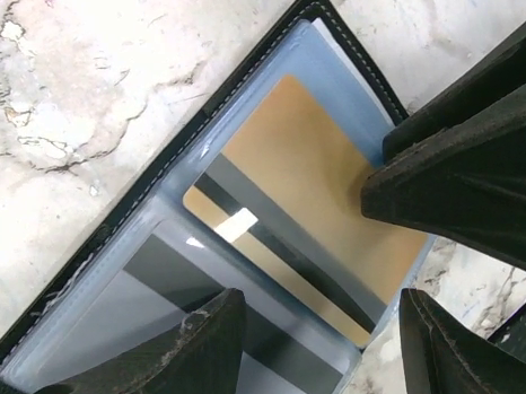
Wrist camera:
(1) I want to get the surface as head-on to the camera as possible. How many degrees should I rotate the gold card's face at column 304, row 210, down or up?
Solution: turn it 2° up
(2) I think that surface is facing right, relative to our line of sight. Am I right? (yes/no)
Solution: yes
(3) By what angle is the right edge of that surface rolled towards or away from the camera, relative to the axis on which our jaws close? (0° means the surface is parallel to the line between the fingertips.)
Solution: 33° away
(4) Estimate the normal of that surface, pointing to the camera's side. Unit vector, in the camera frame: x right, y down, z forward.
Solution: x=0.40, y=0.00, z=-0.92
